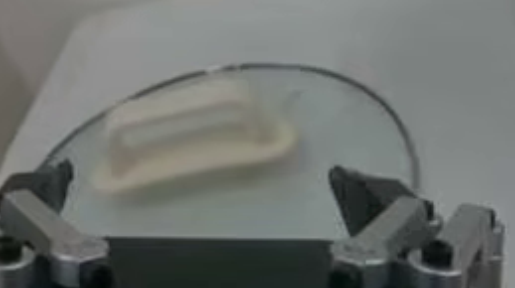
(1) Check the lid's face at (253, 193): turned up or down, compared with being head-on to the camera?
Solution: Up.
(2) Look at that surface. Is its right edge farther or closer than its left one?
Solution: Closer.
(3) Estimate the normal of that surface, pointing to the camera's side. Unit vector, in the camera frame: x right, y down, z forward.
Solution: (-0.22, -0.76, -0.61)
